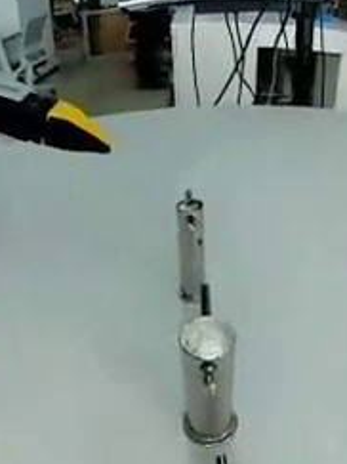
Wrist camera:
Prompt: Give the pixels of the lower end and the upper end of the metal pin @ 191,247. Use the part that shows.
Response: 191,302 and 190,191

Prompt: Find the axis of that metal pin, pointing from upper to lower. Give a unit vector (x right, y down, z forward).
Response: (0.04, 0.82, 0.58)

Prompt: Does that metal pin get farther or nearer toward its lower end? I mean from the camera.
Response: farther

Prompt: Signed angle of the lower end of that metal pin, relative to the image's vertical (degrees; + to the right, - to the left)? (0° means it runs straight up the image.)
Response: 1

